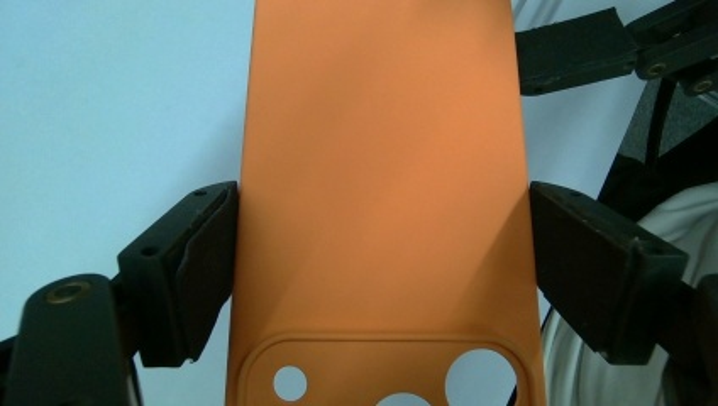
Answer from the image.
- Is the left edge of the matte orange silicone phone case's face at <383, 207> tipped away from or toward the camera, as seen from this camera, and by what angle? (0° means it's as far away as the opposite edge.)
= 4° toward the camera
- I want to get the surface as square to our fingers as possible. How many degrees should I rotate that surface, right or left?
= 0°
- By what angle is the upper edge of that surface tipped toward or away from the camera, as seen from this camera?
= 8° away from the camera
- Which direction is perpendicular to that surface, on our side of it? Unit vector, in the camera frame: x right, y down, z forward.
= (0.00, -0.15, -0.99)
